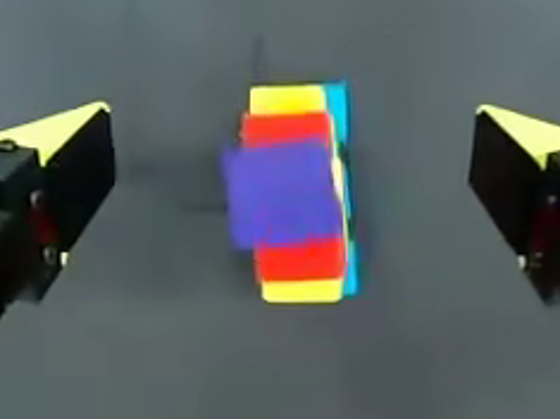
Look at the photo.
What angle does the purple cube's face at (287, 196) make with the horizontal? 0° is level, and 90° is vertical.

1°.

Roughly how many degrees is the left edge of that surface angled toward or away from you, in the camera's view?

7° away.

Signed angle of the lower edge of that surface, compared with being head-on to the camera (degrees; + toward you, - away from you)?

-3

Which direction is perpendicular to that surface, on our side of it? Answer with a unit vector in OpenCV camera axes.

x=-0.14, y=0.07, z=-0.99

